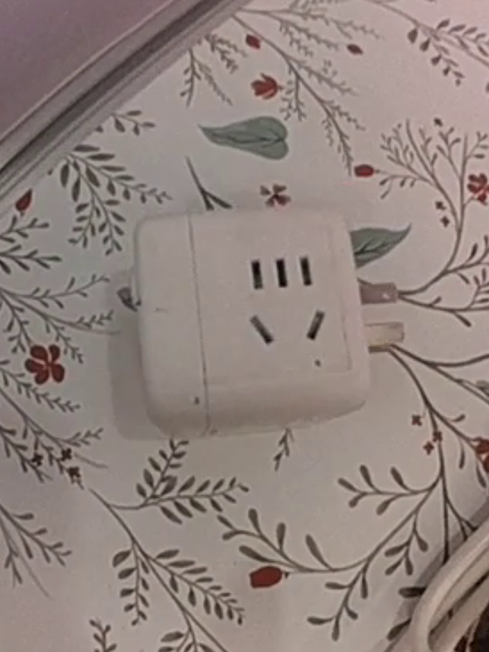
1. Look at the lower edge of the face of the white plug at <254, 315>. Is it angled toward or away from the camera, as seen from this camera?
Toward
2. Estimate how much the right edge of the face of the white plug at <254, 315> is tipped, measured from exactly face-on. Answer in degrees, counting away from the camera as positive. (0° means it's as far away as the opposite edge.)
6
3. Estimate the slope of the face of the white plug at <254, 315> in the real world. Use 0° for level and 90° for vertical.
1 deg
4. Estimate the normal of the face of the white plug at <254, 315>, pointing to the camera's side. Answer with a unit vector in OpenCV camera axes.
[0.09, -0.24, -0.97]
